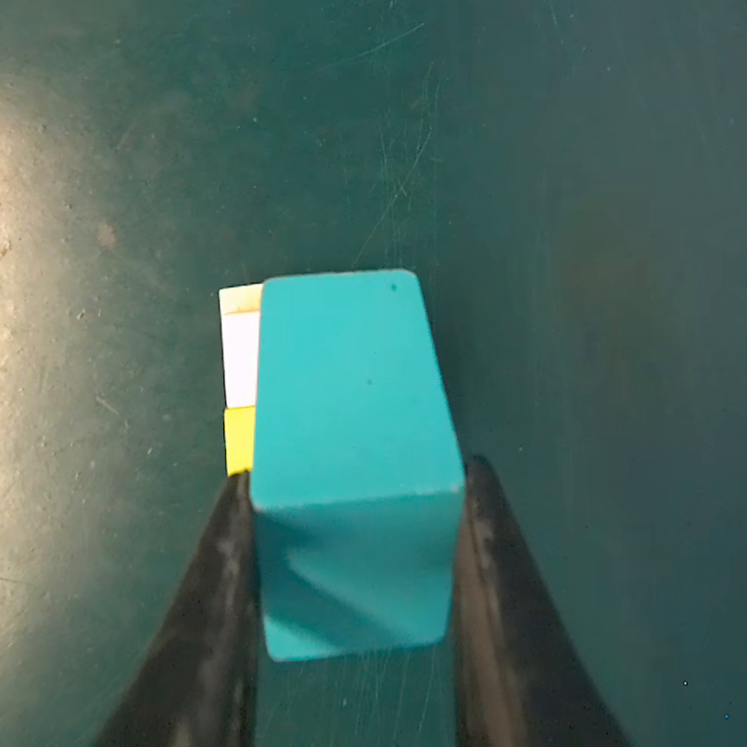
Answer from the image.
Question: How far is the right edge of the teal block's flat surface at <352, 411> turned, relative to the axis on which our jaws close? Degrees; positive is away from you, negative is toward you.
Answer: -6

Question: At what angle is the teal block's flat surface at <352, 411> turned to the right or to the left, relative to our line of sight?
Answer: left by 6 degrees

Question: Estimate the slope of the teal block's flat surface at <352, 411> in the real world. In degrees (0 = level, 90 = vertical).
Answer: 54 degrees

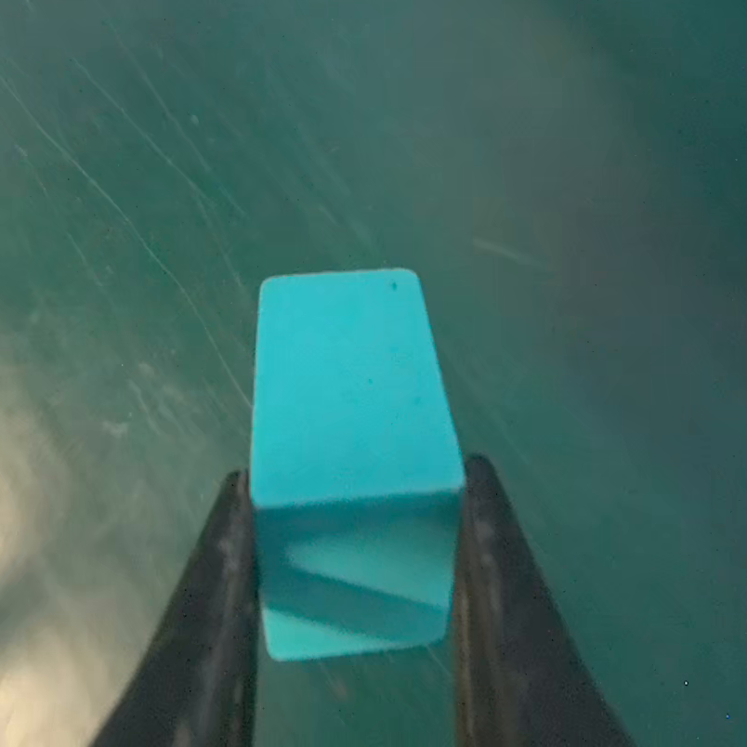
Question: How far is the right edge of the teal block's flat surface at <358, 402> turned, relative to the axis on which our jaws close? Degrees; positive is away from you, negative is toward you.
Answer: -4

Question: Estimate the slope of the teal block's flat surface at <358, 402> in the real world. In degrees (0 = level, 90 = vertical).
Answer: 43 degrees

